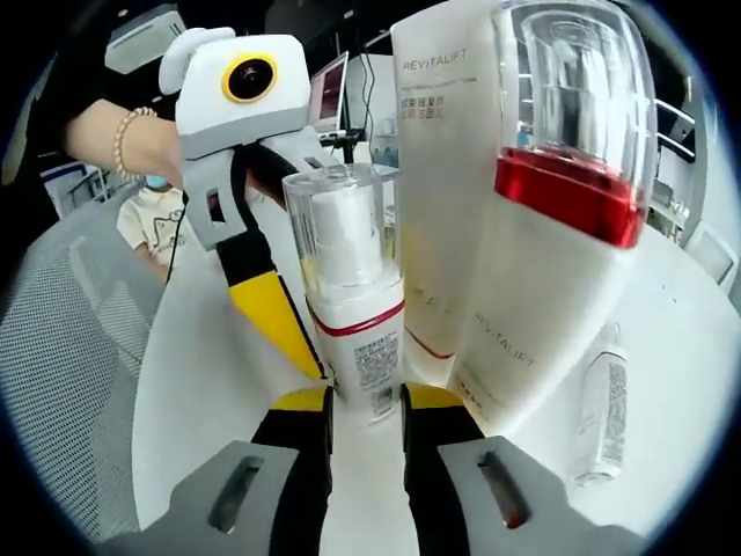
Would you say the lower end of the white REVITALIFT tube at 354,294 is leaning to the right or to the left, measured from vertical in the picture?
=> Right.
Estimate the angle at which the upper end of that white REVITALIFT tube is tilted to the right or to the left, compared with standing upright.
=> Left by 2 degrees.
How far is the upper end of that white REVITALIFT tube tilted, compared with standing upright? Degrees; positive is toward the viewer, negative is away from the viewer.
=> -7
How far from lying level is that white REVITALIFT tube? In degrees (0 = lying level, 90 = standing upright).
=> 83 degrees.
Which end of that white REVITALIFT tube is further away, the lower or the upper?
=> Lower.
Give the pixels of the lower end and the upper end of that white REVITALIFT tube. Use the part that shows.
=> 377,420 and 333,166
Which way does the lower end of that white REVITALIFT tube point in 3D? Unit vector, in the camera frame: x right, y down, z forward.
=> x=0.11, y=0.88, z=0.46
